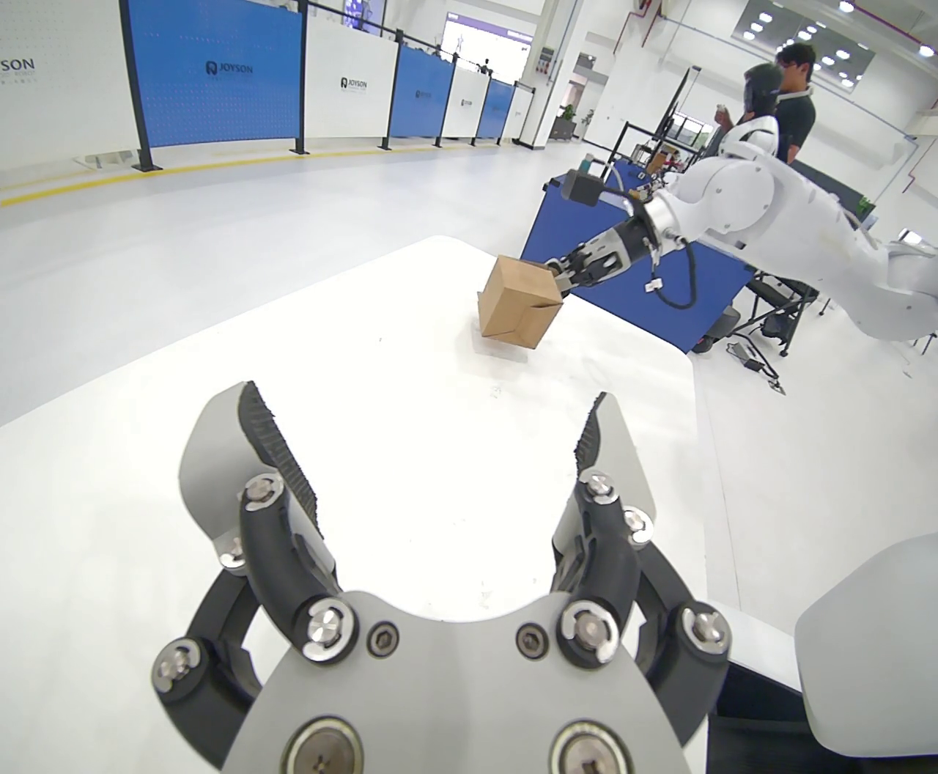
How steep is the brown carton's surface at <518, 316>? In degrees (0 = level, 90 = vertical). 86°
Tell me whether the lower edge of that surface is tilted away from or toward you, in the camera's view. Away
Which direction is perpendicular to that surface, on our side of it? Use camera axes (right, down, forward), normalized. [-0.04, 0.71, -0.71]
